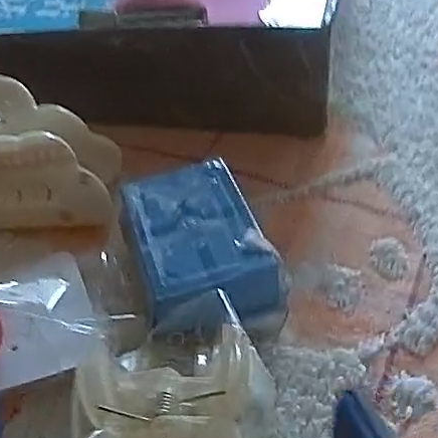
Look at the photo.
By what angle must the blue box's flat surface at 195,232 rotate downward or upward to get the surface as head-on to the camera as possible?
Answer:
Turn it 45° down
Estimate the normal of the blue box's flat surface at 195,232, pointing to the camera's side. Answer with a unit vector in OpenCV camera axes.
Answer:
[-0.09, -0.71, -0.69]
